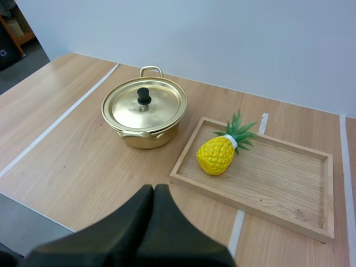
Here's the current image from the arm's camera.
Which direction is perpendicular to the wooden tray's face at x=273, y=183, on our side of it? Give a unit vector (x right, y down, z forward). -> (-0.03, -0.65, -0.76)
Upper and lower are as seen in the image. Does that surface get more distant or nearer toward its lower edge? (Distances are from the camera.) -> Nearer
